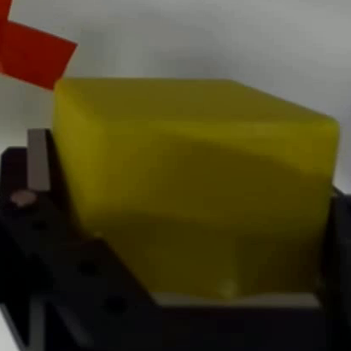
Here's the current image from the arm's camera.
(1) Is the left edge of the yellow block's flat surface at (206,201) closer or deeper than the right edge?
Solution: closer
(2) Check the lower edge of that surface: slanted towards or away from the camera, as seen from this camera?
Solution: away
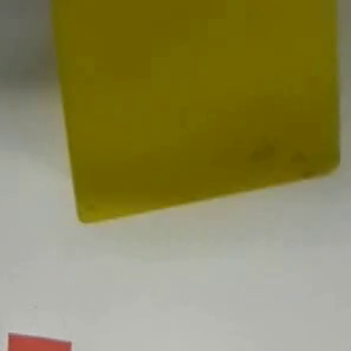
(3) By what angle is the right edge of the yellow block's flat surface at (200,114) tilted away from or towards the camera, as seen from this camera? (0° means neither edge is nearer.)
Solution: away by 3°
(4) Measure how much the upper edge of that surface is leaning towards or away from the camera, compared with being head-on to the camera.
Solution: towards by 5°
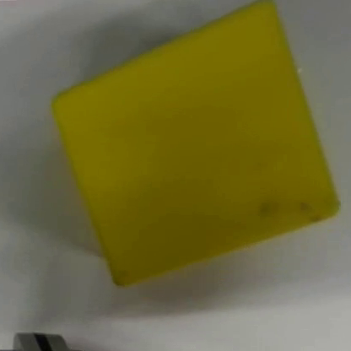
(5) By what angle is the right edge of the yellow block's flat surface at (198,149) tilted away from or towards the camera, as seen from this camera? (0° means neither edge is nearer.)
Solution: away by 7°
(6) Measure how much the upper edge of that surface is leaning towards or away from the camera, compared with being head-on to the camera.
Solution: away by 3°
